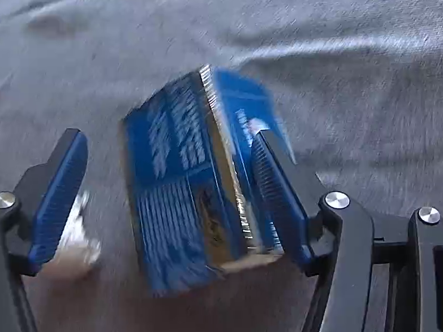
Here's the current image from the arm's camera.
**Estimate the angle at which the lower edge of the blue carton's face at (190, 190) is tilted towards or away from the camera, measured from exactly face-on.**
5 degrees towards.

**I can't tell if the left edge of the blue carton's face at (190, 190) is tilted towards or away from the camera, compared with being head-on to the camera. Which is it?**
Away.

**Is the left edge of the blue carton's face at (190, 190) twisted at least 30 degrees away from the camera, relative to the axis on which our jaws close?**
Yep.

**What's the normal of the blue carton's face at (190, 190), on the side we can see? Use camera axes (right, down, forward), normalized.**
x=-0.56, y=-0.12, z=-0.82

